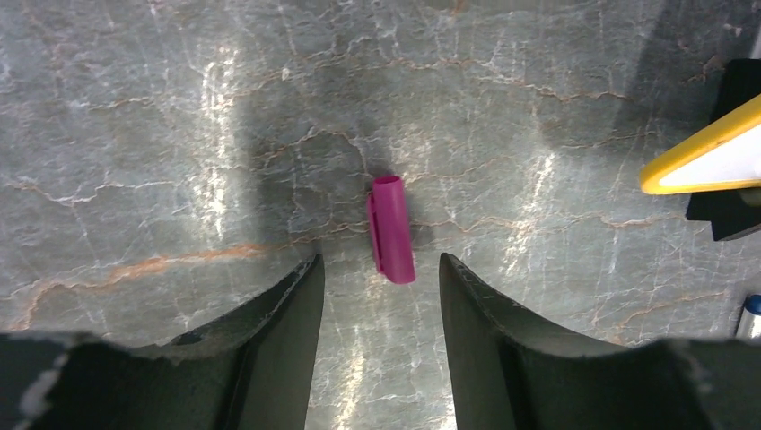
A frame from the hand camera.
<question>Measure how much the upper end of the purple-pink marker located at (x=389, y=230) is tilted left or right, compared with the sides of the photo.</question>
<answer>6 deg left</answer>
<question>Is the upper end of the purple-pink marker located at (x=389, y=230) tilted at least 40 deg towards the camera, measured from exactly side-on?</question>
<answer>no</answer>
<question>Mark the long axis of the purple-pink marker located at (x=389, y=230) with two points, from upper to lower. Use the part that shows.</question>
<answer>(x=384, y=176) and (x=395, y=284)</answer>
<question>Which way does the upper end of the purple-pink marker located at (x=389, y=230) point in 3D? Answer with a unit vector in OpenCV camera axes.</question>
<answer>(-0.10, -0.93, -0.35)</answer>
